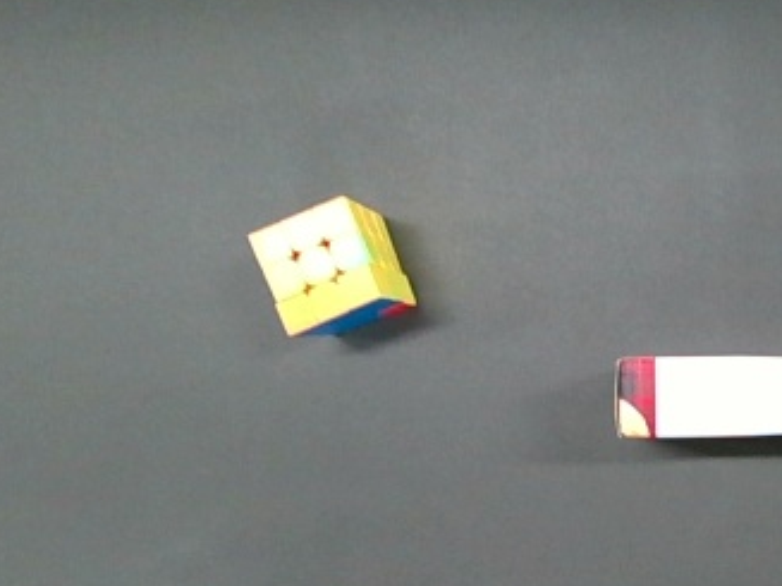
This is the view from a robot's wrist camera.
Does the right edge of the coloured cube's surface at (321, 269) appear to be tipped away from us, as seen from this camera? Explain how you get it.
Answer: Normal (right, down, forward): (-0.36, -0.04, -0.93)
Result: no
